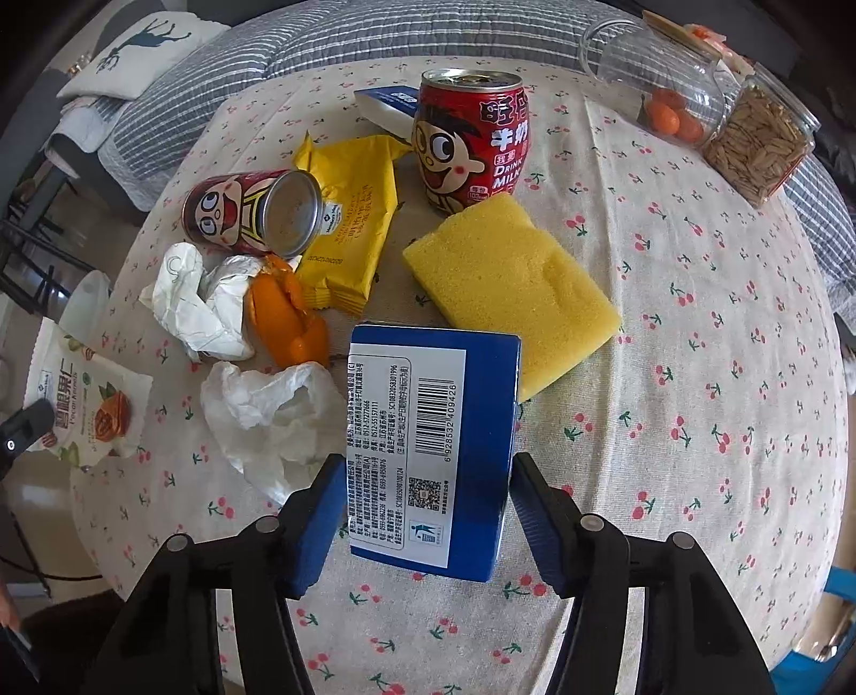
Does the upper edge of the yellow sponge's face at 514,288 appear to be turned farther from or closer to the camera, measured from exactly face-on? Farther
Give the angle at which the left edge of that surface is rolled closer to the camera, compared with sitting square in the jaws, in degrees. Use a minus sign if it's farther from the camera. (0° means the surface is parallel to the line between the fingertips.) -9
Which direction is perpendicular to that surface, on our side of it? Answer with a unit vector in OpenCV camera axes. x=-0.16, y=-0.28, z=-0.94
